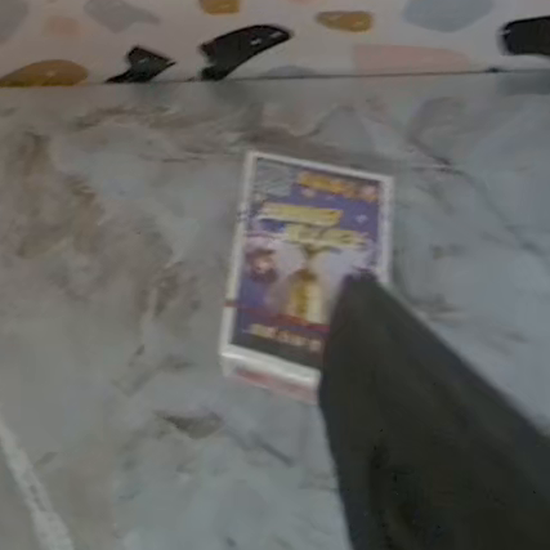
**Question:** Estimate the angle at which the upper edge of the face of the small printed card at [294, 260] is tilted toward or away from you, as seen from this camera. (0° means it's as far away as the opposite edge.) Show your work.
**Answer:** Normal (right, down, forward): (-0.02, -0.46, -0.89)
Result: 28 degrees away from me.

